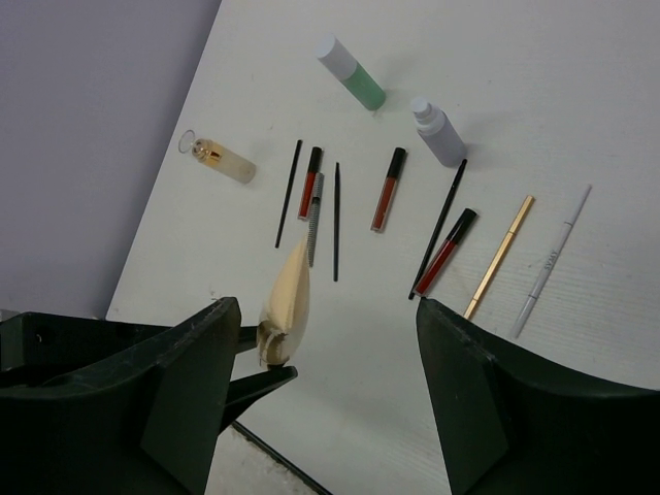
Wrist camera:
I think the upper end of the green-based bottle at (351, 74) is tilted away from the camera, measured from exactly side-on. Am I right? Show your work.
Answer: Ends: upper (320, 41); lower (380, 106)
Axis, lower to upper (right, down, forward): [-0.57, -0.25, -0.79]
Result: no
